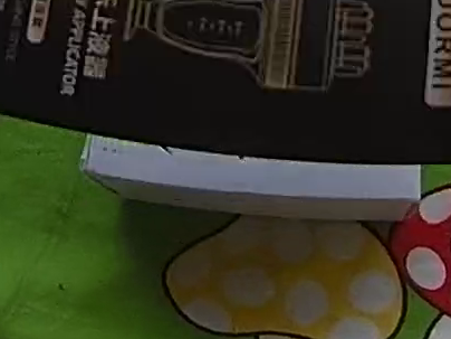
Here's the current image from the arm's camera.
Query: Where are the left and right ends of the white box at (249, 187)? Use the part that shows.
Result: (80, 161) and (420, 195)
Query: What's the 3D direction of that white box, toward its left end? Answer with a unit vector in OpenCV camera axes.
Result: x=-0.99, y=-0.12, z=0.11
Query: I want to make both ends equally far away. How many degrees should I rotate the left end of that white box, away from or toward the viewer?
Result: Turn it 4 degrees toward the viewer
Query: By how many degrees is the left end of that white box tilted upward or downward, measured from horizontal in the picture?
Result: 6 degrees up
